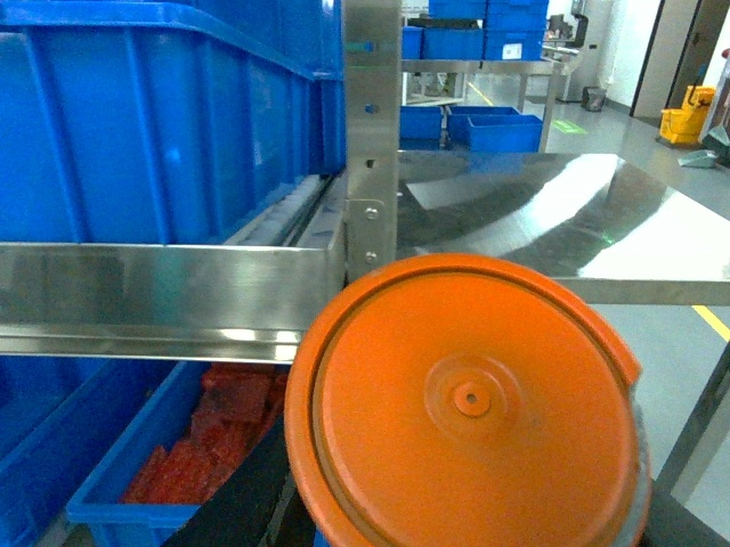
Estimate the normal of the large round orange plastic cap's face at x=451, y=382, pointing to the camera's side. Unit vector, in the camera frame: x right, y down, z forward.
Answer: (-0.01, -0.23, -0.97)
